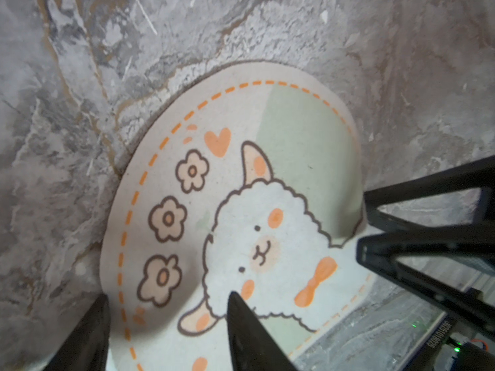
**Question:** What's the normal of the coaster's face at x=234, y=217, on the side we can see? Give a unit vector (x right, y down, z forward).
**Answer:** [0.66, 0.19, -0.73]

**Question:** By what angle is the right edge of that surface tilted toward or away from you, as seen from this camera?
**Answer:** away from me by 40°

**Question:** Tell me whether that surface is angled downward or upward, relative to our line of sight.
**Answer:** downward

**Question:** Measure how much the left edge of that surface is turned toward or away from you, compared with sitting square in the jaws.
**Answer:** toward me by 23°

